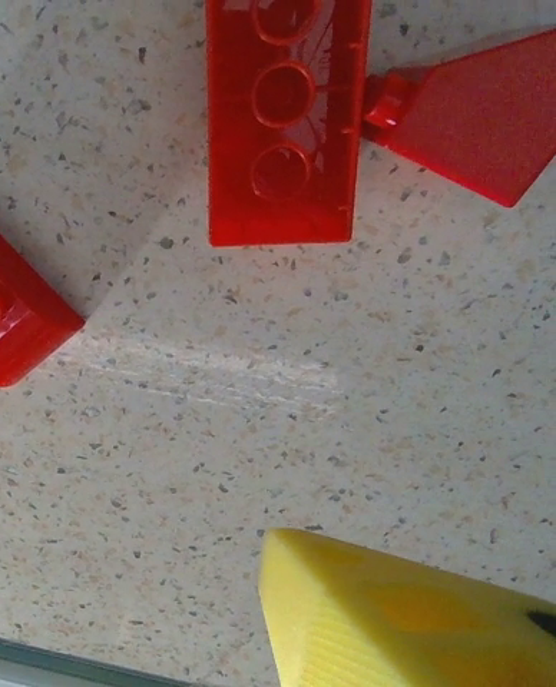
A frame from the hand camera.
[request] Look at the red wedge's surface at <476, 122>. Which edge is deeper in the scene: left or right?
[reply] Right.
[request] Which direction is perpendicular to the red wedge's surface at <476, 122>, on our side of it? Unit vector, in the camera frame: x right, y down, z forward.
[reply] (0.07, 0.42, -0.91)
